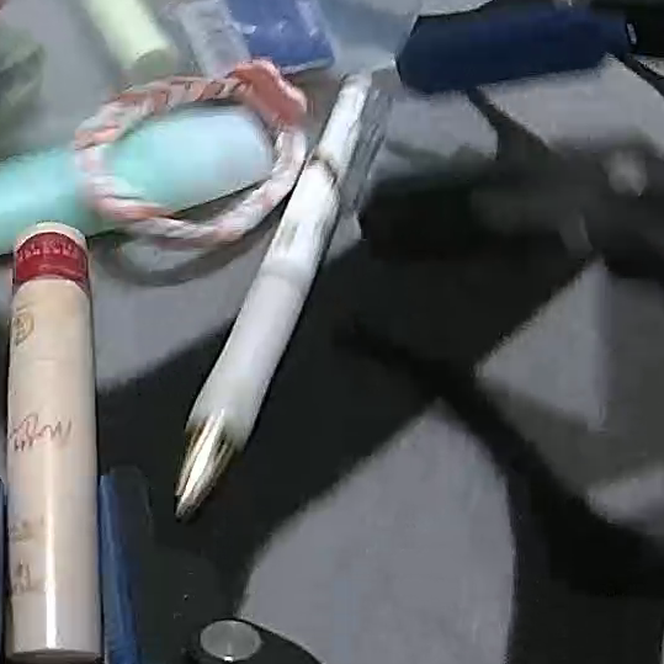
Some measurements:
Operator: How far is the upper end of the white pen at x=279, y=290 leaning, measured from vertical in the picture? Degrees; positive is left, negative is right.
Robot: -23
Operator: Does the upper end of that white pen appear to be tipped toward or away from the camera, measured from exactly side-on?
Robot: Away from the camera
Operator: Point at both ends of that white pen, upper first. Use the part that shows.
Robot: x=369, y=60 and x=175, y=515
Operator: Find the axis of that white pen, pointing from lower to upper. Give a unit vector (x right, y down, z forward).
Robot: [0.26, -0.72, 0.64]
